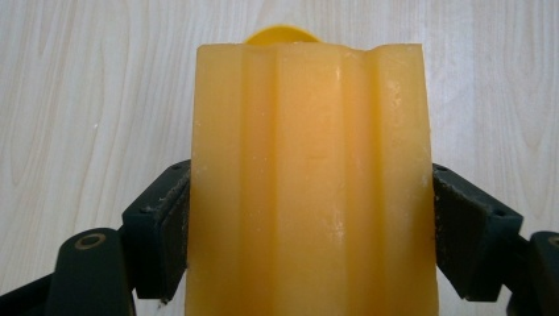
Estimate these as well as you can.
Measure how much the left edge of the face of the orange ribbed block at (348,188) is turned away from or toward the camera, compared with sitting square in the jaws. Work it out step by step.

Normal (right, down, forward): [0.09, -0.09, -0.99]
Line between the fingertips: [1.00, 0.00, 0.00]
Result: 5° toward.

